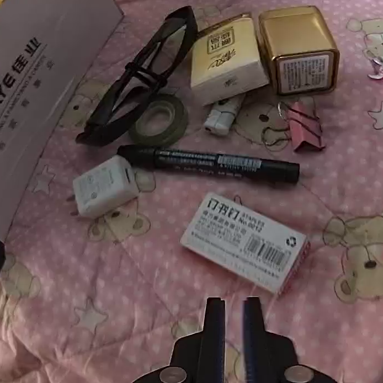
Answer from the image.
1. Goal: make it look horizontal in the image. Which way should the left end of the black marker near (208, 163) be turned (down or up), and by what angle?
turn it down by 6 deg
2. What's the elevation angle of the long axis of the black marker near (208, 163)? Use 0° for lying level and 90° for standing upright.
2 deg
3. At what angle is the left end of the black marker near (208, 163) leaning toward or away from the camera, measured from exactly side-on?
away from the camera by 24 deg
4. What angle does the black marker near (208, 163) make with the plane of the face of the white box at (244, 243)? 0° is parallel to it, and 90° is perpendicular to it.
2 deg
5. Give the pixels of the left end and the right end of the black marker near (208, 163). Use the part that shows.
(117, 155) and (299, 174)
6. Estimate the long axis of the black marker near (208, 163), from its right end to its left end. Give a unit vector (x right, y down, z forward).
x=-0.90, y=-0.12, z=0.41
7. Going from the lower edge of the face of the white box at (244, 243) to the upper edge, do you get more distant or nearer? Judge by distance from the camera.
more distant
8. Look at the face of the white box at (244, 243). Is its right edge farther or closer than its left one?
closer
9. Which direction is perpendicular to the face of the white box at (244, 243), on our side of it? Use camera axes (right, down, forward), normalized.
x=-0.32, y=-0.36, z=-0.88
